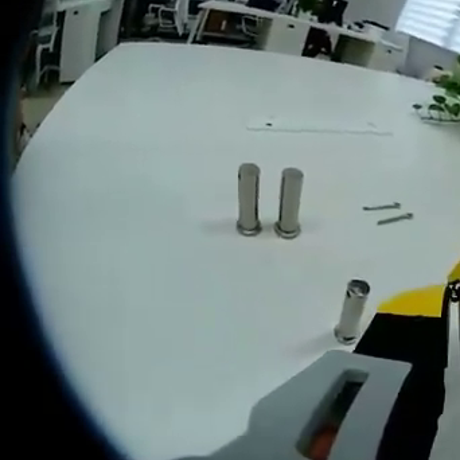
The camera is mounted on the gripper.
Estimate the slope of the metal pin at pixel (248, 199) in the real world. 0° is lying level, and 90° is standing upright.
89 degrees
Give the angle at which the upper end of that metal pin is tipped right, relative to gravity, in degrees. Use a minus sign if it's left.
0
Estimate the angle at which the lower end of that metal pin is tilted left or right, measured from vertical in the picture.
0 degrees
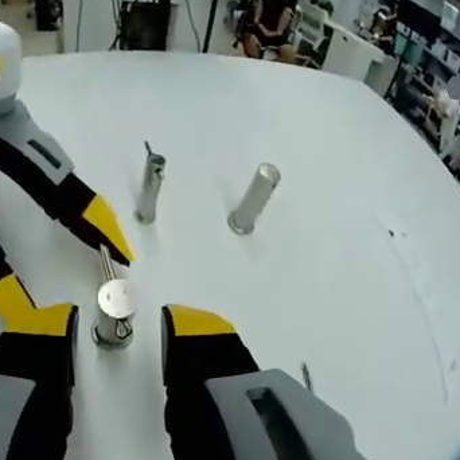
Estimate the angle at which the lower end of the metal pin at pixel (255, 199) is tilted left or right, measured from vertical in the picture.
left by 30 degrees
